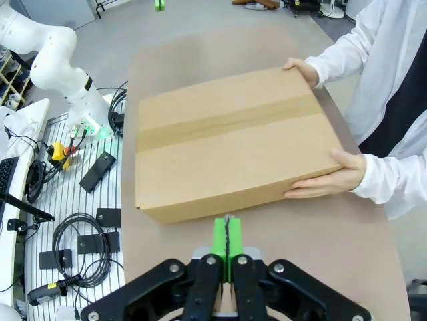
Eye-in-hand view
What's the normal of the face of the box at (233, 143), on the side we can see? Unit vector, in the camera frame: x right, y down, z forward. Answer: (-0.21, -0.47, -0.86)
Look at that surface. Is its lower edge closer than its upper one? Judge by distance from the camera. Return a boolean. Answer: True
